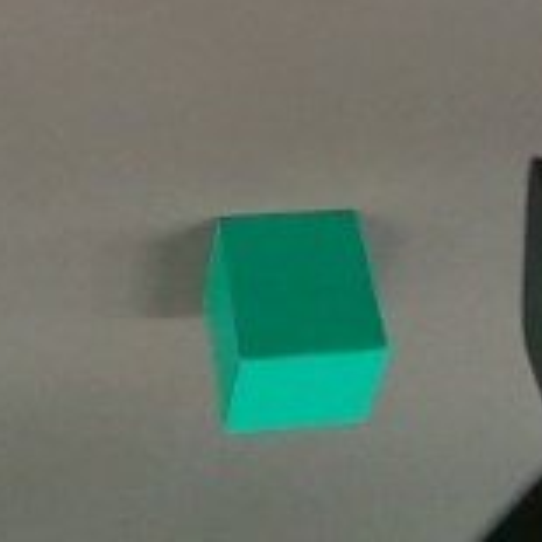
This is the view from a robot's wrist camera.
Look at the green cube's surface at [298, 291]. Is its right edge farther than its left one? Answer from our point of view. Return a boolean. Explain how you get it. Normal (right, down, forward): x=0.11, y=-0.46, z=-0.88
Result: true
